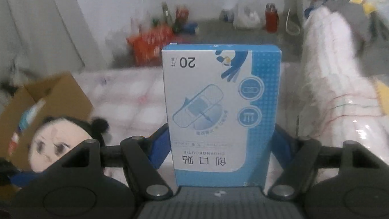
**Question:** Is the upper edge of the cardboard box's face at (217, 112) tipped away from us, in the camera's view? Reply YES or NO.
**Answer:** NO

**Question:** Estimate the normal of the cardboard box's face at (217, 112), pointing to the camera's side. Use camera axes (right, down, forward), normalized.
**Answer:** [-0.13, 0.42, -0.90]

